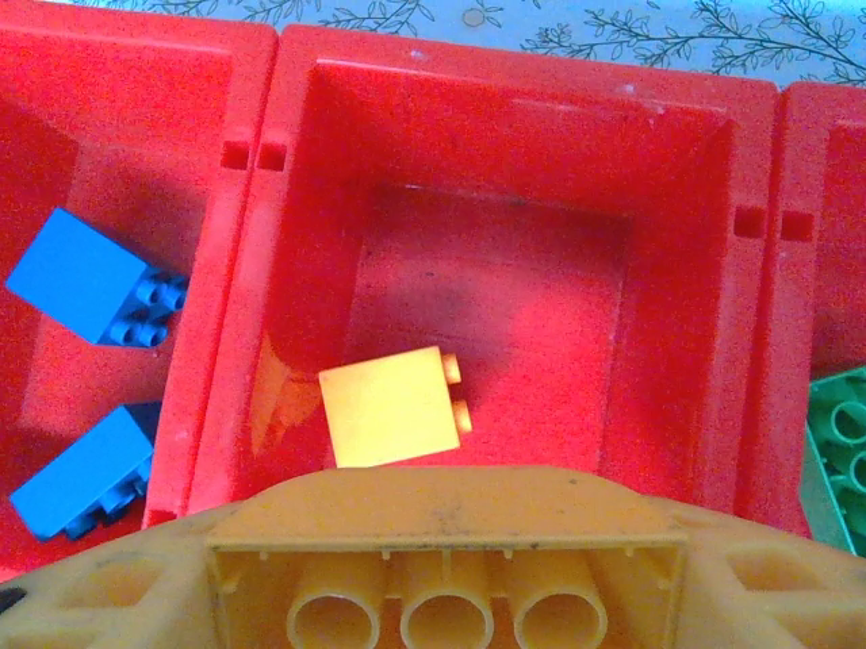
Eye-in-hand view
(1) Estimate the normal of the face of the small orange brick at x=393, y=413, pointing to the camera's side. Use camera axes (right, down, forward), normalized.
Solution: x=-0.03, y=-0.09, z=-1.00
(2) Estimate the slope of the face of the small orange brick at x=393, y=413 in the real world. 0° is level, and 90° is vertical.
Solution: 2 degrees
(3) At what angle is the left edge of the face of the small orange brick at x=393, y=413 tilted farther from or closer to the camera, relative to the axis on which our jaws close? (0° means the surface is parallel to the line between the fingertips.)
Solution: 1 degree farther
